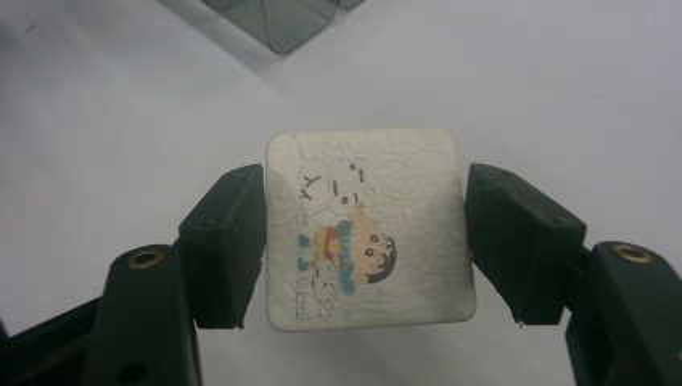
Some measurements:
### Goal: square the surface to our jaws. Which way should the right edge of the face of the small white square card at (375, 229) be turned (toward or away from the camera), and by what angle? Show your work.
Normal (right, down, forward): (0.01, -0.24, -0.97)
Line between the fingertips: (1.00, 0.01, 0.01)
Result: 0°

